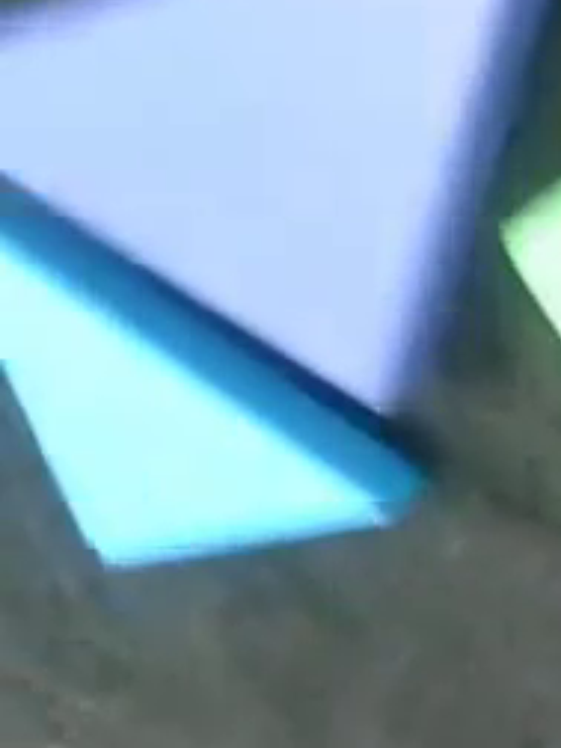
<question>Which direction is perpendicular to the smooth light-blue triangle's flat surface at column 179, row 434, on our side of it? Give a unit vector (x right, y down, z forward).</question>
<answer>[-0.66, 0.30, -0.69]</answer>
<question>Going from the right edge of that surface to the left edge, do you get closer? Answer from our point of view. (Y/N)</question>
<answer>N</answer>
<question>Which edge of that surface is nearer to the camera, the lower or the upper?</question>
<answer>The upper edge.</answer>
